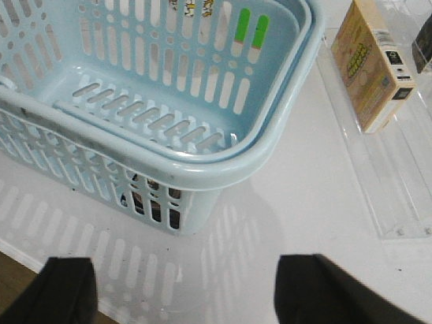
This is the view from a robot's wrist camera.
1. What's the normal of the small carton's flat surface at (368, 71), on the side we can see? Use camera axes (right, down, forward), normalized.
[-0.98, 0.03, -0.18]
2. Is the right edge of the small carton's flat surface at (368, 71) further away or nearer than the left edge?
nearer
